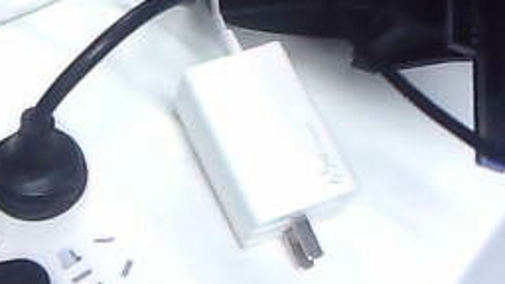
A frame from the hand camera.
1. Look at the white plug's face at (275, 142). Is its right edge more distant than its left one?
Yes
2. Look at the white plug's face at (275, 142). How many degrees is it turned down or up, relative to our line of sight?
Up by 26°
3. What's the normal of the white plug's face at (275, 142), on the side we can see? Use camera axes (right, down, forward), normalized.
(0.23, -0.42, -0.88)
